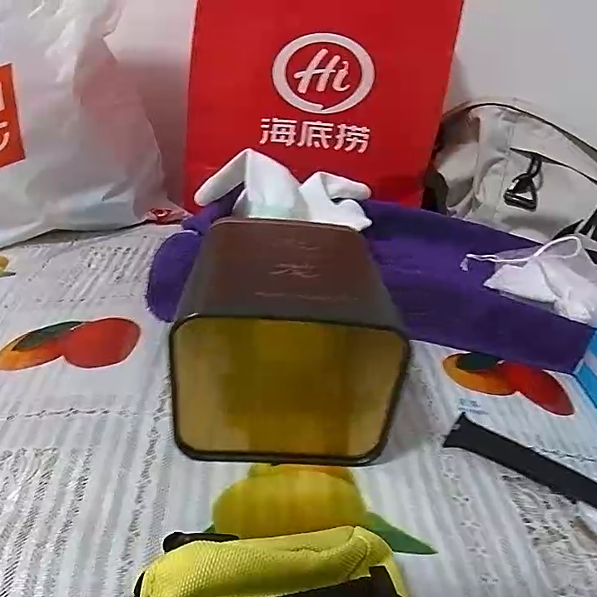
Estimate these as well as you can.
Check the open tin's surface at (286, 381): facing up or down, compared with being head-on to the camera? Down
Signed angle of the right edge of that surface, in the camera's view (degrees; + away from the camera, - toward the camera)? 2
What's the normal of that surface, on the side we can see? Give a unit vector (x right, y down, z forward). (0.04, 0.42, -0.91)
